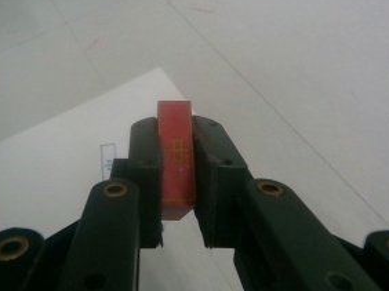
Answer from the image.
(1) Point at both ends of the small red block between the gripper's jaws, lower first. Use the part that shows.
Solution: (182,219) and (172,100)
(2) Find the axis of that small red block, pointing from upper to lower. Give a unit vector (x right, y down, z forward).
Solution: [0.10, 0.92, -0.38]
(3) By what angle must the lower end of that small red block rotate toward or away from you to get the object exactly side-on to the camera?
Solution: turn it 21° away from me
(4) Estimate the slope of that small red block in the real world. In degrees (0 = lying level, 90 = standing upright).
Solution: 5°
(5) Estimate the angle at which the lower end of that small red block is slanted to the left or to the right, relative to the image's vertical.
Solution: 5° right
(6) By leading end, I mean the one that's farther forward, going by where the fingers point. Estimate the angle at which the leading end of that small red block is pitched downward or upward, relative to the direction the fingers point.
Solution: 45° up
